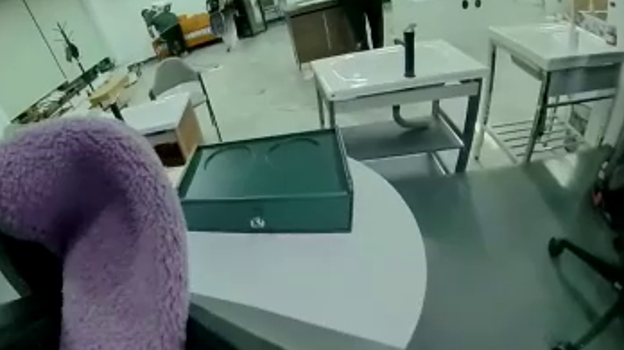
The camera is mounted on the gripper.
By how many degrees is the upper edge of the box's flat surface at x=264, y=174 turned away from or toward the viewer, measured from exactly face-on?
Away from the viewer by 47 degrees
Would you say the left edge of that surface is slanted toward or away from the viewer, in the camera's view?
Away from the viewer
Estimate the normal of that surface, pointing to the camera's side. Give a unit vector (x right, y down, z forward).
[-0.07, -0.72, -0.69]
